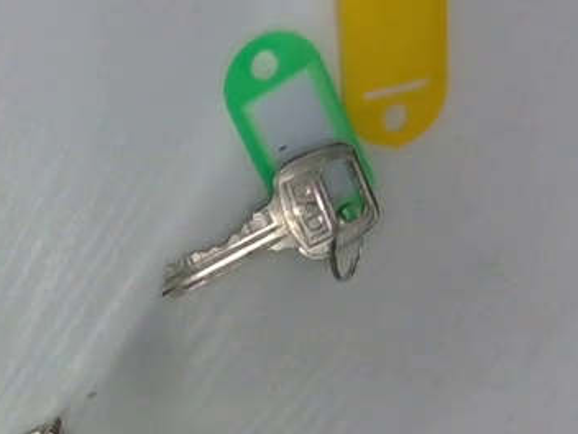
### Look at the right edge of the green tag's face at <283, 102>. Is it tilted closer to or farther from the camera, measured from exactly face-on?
Farther from the camera.

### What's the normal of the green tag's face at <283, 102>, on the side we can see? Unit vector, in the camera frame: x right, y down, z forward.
[0.25, 0.06, -0.97]

